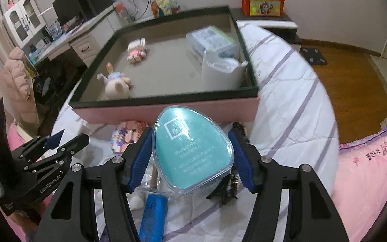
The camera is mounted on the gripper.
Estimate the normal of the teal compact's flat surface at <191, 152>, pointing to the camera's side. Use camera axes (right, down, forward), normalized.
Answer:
(-0.19, -0.41, -0.89)
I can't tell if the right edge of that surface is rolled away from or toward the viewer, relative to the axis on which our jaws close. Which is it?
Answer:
toward
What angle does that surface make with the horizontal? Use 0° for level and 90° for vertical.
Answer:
4°
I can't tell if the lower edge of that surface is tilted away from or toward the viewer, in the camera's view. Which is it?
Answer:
toward
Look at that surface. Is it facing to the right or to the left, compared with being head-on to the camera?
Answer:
left
